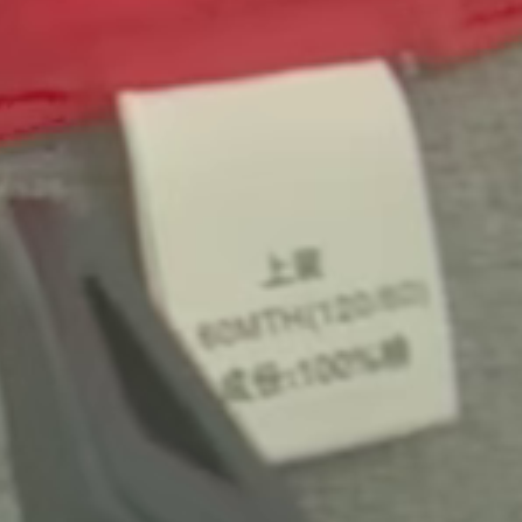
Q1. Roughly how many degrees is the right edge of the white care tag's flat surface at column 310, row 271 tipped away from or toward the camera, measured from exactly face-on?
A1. 38° away

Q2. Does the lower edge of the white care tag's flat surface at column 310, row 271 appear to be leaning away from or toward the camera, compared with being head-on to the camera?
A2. Toward

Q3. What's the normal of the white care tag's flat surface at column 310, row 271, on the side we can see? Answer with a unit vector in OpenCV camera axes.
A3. x=0.58, y=-0.20, z=-0.79

